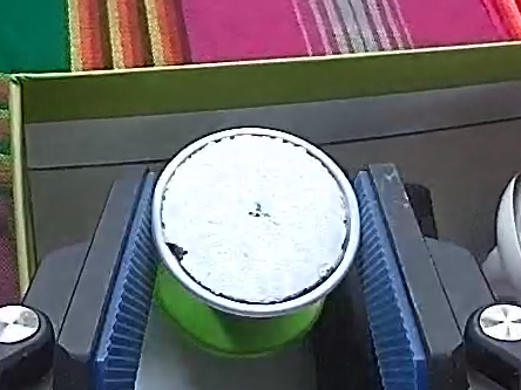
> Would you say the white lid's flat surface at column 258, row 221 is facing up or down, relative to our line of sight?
up
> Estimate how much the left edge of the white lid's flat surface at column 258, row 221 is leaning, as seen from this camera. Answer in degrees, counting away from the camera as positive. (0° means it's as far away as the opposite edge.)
-4
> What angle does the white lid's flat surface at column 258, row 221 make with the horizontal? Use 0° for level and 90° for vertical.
9°
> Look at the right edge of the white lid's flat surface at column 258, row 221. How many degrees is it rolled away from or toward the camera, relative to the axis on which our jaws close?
away by 3°
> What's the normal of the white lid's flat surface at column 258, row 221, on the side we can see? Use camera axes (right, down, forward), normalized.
[0.07, -0.45, -0.89]
